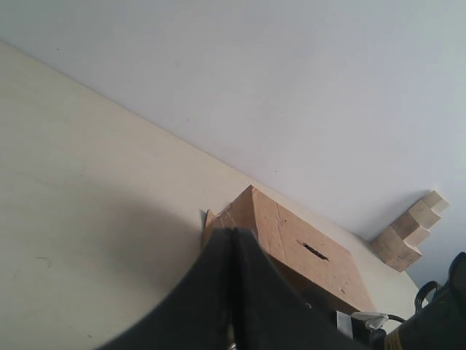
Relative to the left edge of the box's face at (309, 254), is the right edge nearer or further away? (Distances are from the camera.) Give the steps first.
Normal (right, down, forward): x=0.60, y=-0.71, z=-0.37
Result: further away
